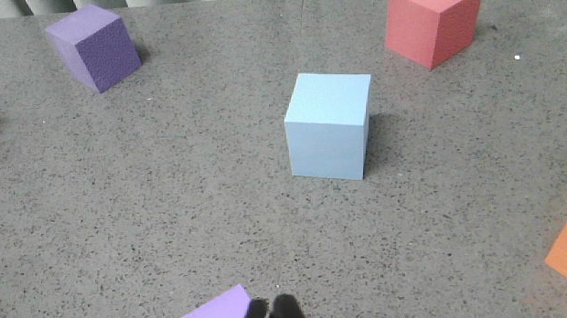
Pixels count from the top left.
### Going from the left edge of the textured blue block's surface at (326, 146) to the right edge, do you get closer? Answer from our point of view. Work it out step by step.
Normal (right, down, forward): [-0.20, 0.71, -0.67]
Result: yes

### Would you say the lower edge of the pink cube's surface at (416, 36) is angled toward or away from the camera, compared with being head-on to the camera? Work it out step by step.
Normal (right, down, forward): [-0.79, 0.49, -0.37]
Result: away

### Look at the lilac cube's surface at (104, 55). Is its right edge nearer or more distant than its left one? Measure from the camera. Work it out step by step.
Normal (right, down, forward): [0.76, 0.39, -0.52]
Result: more distant

